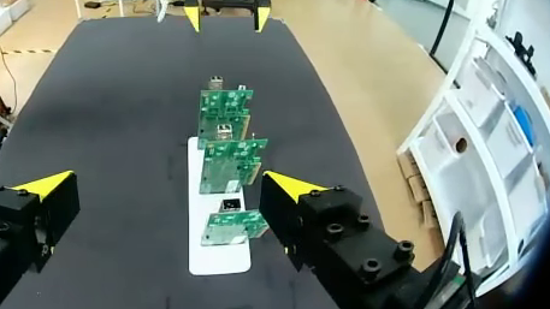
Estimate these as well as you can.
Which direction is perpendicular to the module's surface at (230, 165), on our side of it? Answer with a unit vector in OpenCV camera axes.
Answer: (0.22, 0.81, -0.54)
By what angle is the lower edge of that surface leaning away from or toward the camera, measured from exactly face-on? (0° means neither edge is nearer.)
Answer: 58 deg away
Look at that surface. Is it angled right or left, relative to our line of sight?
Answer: right
